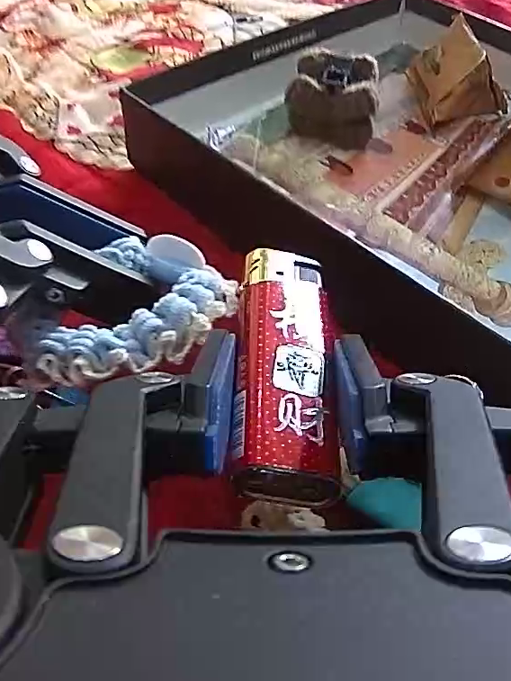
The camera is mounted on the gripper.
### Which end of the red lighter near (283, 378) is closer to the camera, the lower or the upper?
Lower.

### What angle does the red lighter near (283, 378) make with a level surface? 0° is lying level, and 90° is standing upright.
4 deg.

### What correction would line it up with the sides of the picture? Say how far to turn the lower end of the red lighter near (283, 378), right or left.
0 deg.

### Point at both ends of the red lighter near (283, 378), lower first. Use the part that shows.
(283, 507) and (284, 248)

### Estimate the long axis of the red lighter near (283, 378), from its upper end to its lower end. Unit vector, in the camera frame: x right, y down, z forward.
x=-0.03, y=0.72, z=-0.69

